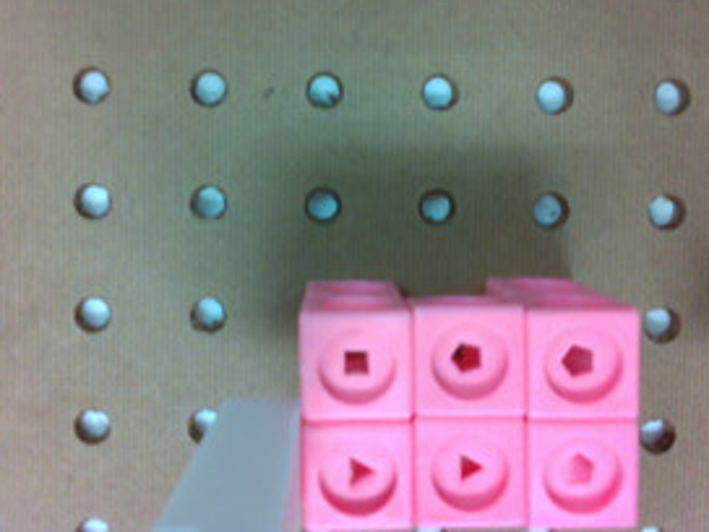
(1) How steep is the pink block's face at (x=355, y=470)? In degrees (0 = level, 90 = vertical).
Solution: 6°
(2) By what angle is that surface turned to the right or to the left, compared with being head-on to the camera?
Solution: 0°
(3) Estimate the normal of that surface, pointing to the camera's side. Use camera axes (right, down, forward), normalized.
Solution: [0.00, 0.02, -1.00]
